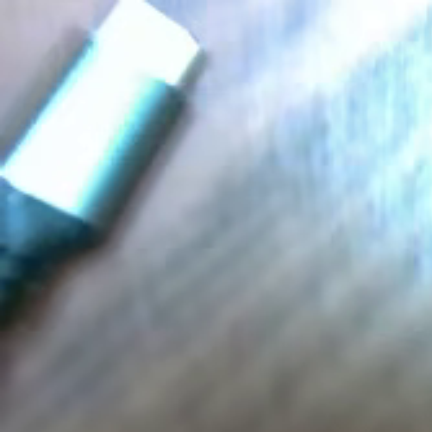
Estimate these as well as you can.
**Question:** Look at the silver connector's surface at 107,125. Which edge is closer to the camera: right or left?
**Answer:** Right.

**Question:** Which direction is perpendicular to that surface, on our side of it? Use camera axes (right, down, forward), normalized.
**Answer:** [-0.20, -0.14, -0.97]

